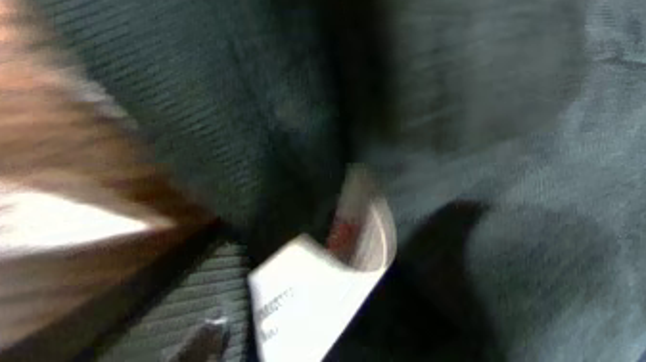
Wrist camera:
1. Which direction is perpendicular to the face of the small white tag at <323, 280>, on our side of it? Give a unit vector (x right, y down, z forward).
[0.23, 0.47, -0.85]
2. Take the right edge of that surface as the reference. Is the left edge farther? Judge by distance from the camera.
no
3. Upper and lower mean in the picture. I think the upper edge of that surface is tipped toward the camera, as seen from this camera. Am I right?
yes
